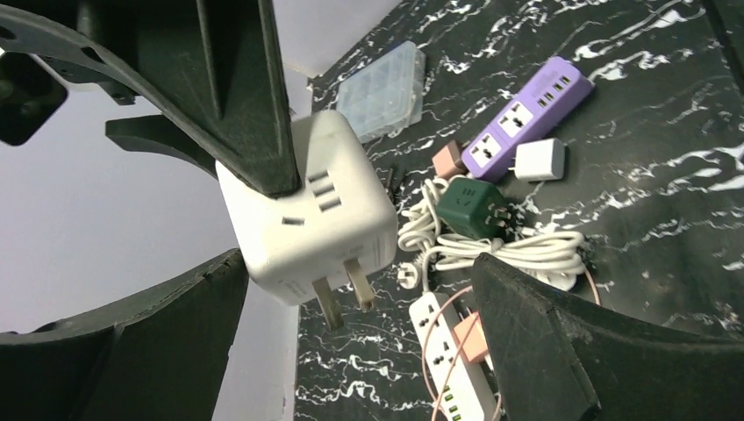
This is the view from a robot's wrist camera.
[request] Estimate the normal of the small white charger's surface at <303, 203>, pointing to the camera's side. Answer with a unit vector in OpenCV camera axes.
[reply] x=0.03, y=-0.37, z=-0.93
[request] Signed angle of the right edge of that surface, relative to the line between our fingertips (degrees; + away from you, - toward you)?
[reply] 0
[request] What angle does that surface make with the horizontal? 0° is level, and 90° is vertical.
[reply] 51°
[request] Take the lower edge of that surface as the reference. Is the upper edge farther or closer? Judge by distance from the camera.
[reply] farther
